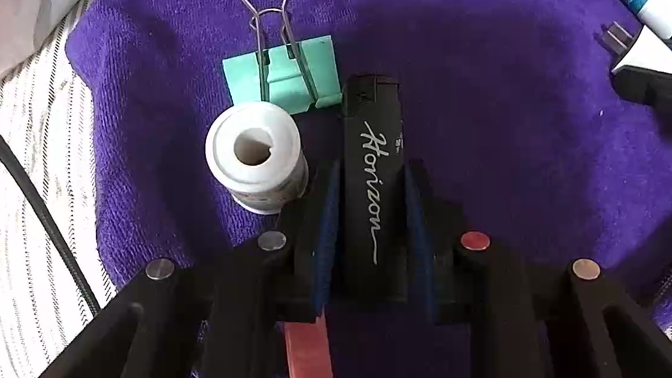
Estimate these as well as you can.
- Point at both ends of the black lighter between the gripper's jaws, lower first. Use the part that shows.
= 373,300 and 372,75
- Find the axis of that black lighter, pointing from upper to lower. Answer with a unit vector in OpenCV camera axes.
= x=-0.03, y=0.98, z=-0.18
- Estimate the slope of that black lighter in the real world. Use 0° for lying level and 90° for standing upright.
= 3°
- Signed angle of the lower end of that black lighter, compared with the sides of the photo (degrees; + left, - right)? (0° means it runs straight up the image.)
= 0
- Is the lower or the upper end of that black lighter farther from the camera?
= upper
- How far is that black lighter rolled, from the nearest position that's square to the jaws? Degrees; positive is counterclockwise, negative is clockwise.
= 0
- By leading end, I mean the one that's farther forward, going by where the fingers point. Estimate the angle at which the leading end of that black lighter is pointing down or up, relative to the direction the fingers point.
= 46° up
